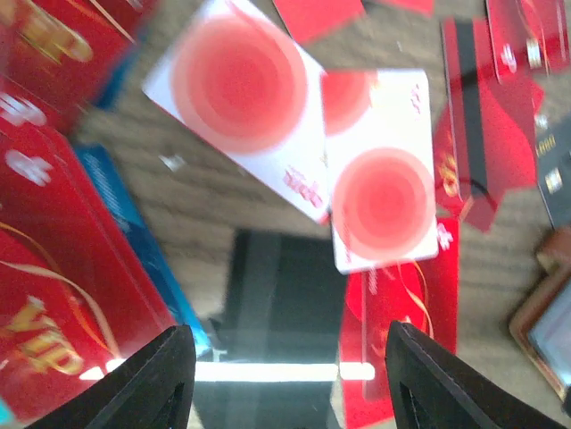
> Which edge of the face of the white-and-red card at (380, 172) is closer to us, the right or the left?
Left
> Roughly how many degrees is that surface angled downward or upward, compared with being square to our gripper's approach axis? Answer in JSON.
{"direction": "up", "degrees": 21}
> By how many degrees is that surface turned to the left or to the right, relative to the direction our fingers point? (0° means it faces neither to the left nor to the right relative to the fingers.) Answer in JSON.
{"direction": "right", "degrees": 19}
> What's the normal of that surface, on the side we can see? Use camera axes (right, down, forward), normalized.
x=0.30, y=0.05, z=-0.95
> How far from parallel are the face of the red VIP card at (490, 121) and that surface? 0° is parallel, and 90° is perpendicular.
0°
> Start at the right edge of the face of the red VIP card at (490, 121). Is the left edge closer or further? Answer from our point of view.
Closer
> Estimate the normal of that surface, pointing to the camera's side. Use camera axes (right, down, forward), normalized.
x=0.29, y=0.06, z=-0.95
